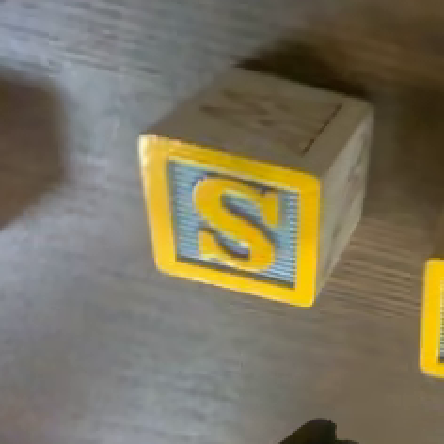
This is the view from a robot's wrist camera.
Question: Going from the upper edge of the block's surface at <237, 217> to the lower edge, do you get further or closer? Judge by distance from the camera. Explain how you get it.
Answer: Normal (right, down, forward): [-0.44, 0.53, -0.72]
Result: further

